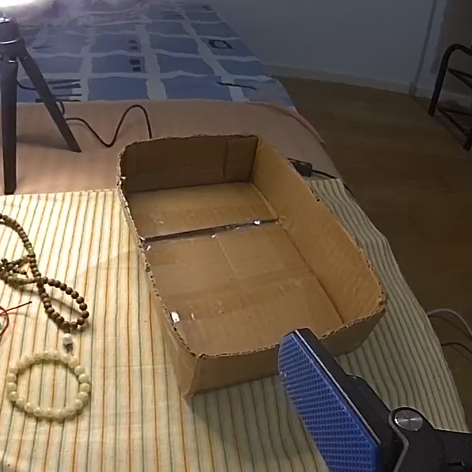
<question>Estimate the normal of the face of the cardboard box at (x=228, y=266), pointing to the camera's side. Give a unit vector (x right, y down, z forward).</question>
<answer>x=0.16, y=-0.74, z=-0.65</answer>
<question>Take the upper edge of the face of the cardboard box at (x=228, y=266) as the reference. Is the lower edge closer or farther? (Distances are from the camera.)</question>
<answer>closer</answer>
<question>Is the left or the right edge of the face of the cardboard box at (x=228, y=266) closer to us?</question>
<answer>the left edge</answer>
